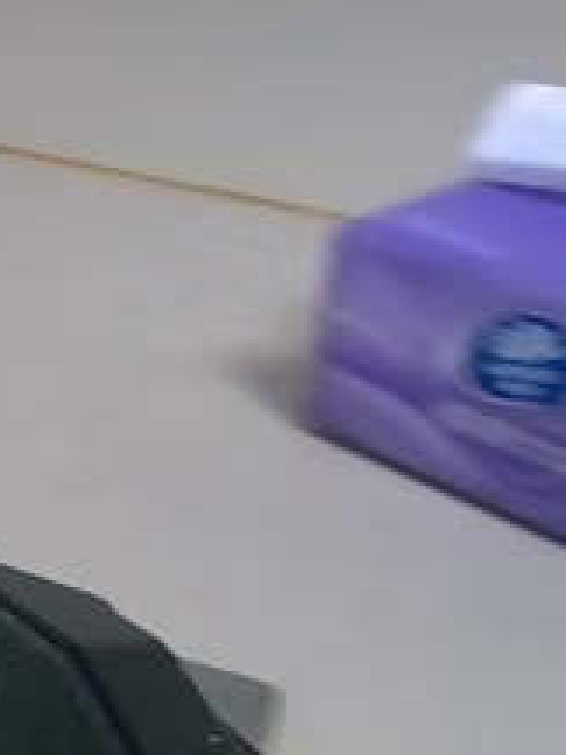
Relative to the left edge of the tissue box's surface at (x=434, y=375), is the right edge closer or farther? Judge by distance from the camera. closer
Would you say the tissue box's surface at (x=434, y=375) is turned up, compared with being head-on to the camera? no
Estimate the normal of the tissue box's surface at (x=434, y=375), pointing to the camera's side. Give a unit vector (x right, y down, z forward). [-0.71, 0.23, -0.67]
